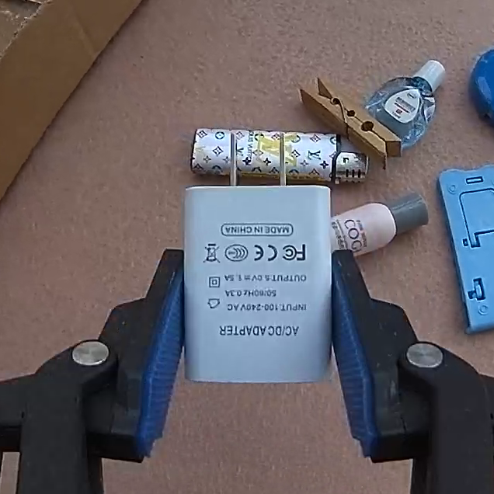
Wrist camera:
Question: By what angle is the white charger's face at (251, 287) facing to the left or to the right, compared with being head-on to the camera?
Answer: 0°

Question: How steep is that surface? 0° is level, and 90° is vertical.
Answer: 11°

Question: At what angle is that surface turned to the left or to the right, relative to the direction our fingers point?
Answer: right by 1°

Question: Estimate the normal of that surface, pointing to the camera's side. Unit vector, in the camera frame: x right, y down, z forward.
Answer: [-0.01, -0.09, -1.00]

